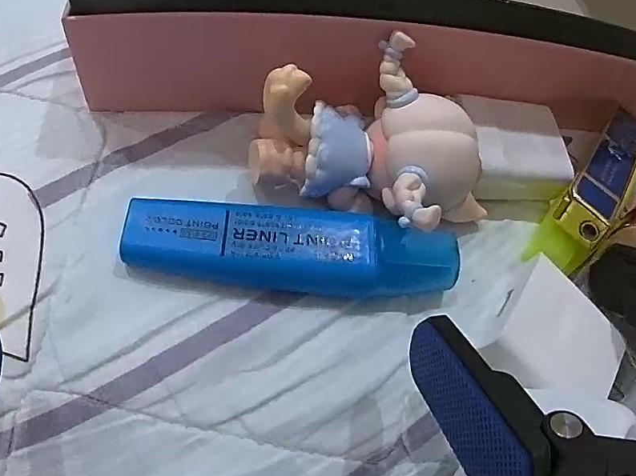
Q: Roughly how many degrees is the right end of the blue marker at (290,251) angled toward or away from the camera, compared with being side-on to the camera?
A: 6 deg away
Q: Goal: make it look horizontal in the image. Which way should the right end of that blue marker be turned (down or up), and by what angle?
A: turn it 5 deg up
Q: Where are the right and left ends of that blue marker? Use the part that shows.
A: (459,263) and (121,233)
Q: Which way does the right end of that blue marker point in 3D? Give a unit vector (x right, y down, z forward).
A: [0.99, 0.09, 0.14]
